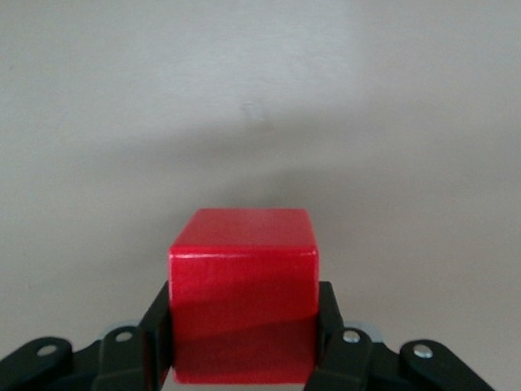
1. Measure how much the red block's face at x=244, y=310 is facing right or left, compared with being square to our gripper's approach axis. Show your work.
Normal (right, down, forward): (-0.02, 0.25, -0.97)
Fingers: (0.03, -0.19, 0.98)
Result: 0°
